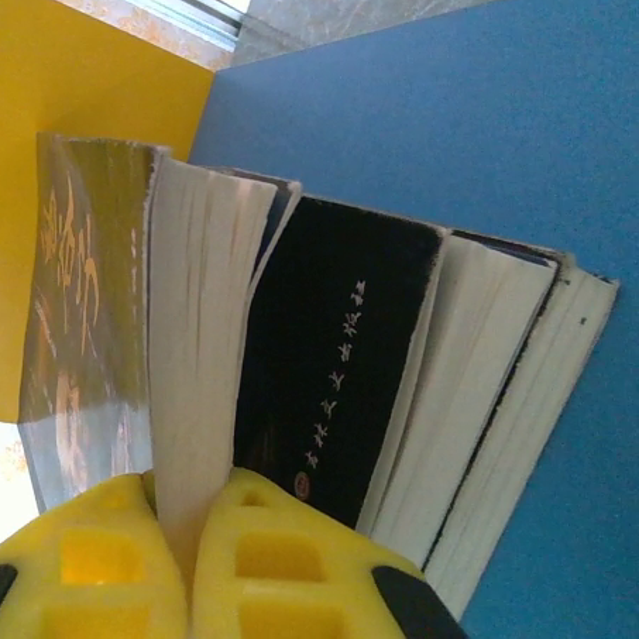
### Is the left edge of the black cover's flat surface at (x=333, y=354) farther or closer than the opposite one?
farther

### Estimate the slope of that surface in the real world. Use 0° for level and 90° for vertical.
10 degrees

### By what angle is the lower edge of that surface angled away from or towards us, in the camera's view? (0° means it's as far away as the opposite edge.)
0 degrees

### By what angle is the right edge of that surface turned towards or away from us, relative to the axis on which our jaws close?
towards by 63 degrees

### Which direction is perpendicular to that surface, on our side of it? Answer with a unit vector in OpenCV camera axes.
x=-0.76, y=-0.03, z=-0.64

